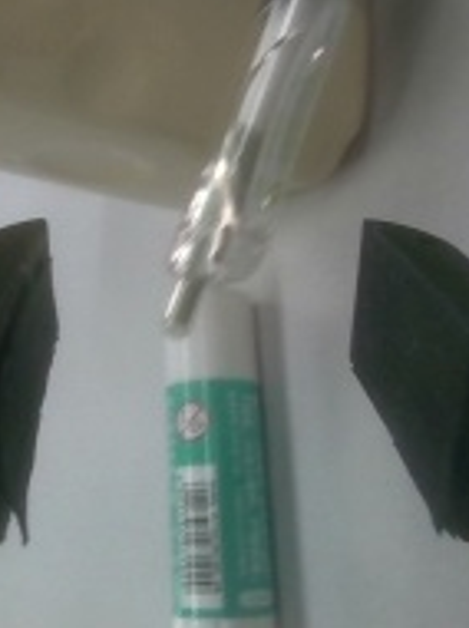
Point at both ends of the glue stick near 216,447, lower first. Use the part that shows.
223,627 and 210,289

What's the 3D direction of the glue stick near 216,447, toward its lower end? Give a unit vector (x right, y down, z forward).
x=0.04, y=0.97, z=-0.26

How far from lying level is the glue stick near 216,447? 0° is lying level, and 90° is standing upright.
1°.

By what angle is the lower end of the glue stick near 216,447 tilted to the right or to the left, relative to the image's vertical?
2° right.

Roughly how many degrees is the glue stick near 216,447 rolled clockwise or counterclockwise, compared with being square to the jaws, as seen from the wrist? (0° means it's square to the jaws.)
1° CCW.

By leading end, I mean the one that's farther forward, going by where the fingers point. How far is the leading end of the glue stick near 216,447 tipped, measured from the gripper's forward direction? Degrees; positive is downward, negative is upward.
-50

